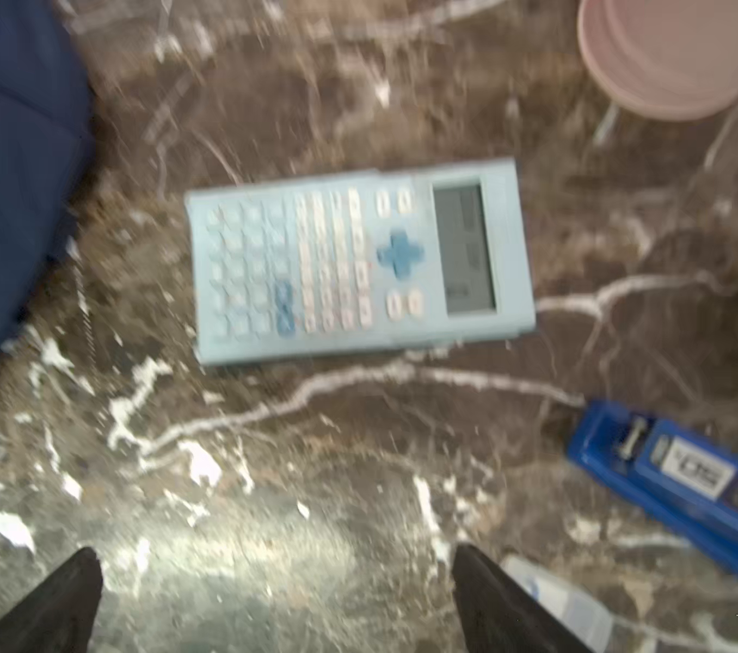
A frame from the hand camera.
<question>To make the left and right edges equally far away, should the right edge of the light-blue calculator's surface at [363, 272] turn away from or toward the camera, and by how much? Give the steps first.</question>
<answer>Normal (right, down, forward): x=0.20, y=-0.07, z=-0.98
Result: turn it toward the camera by 10 degrees</answer>
